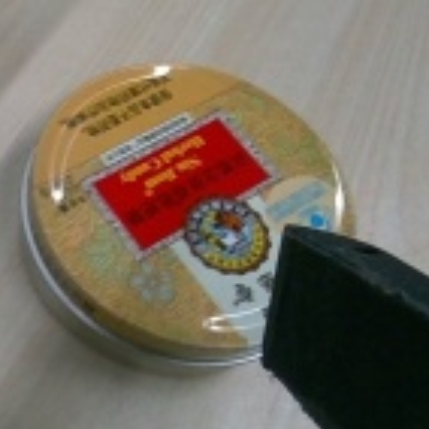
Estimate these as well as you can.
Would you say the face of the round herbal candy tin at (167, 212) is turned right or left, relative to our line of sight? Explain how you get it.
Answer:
Normal (right, down, forward): (0.36, -0.45, -0.82)
Result: right
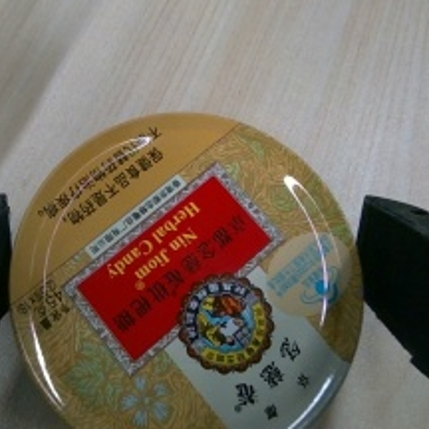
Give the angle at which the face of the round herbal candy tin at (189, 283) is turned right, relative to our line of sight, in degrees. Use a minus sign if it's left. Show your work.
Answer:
Normal (right, down, forward): (0.16, -0.20, -0.97)
Result: 6
